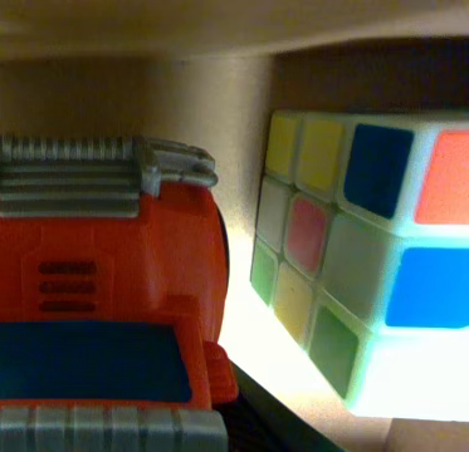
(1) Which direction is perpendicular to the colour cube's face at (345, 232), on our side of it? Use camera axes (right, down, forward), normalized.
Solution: x=-0.95, y=0.00, z=-0.31
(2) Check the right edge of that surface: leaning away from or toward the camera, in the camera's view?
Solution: Toward the camera
